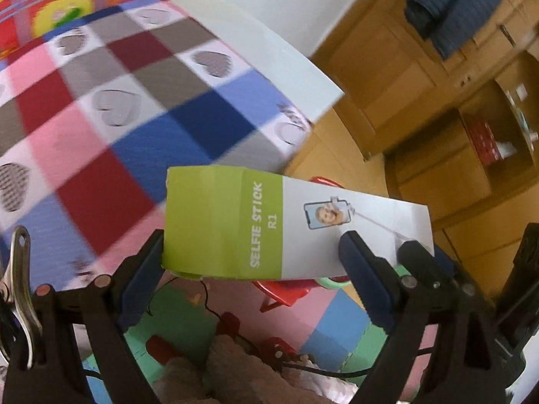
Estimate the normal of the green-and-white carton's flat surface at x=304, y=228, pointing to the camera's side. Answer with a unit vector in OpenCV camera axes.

[0.46, -0.31, -0.83]

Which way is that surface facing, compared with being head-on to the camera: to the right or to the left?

right

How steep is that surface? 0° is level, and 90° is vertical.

2°

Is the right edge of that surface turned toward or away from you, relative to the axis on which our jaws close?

away

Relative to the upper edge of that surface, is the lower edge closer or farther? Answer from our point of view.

closer

